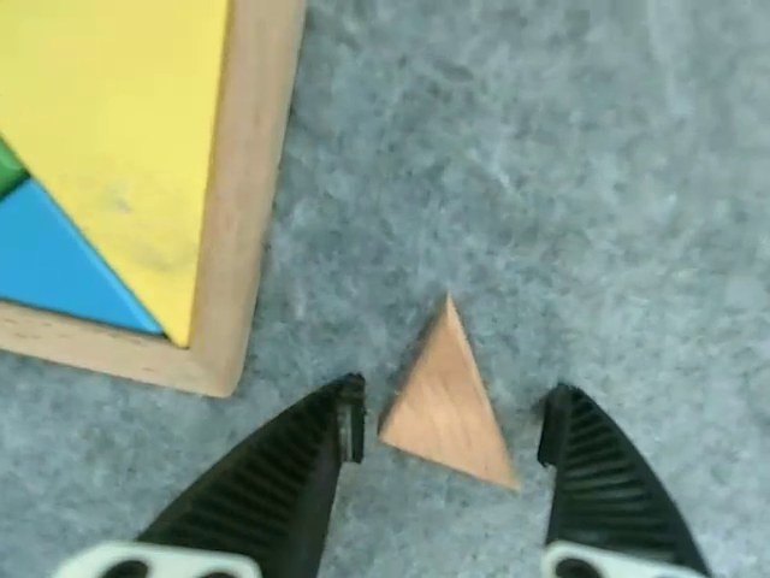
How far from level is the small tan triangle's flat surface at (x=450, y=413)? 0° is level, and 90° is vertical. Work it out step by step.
Normal (right, down, forward): [-0.04, 0.38, -0.92]
Up: [-0.04, 0.38, -0.92]
Result: 0 degrees
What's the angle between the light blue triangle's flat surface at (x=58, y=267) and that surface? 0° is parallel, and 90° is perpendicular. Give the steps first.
Normal (right, down, forward): [-0.03, 0.38, -0.92]
Other normal: [-0.04, 0.38, -0.92]
Result: 1 degree
